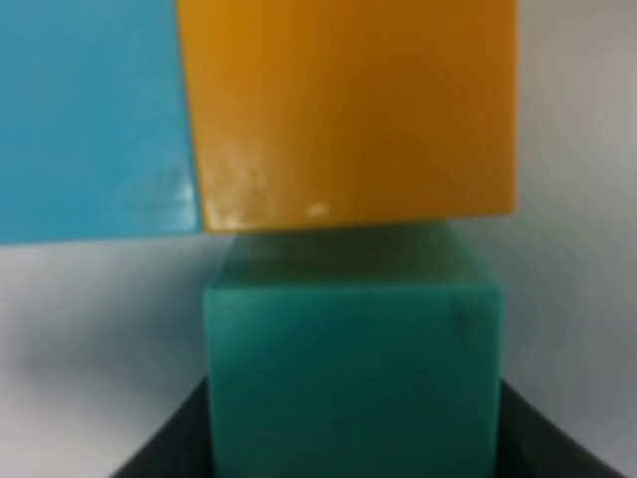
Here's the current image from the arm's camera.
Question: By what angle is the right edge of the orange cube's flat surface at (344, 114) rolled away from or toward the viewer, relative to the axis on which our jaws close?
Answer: 5° toward the viewer

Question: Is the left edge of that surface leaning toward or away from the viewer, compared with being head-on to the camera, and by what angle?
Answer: 1° away from the viewer

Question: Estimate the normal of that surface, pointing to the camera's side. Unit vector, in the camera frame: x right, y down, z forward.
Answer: (-0.06, 0.20, -0.98)

